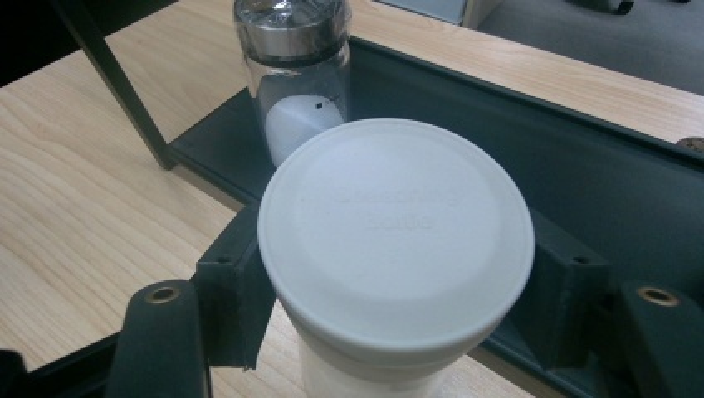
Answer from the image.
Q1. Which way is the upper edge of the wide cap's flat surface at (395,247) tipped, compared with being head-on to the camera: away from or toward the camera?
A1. away

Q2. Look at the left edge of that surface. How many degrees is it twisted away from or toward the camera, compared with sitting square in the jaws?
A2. 0 degrees

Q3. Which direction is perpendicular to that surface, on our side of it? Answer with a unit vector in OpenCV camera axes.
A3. (0.01, -0.58, -0.81)

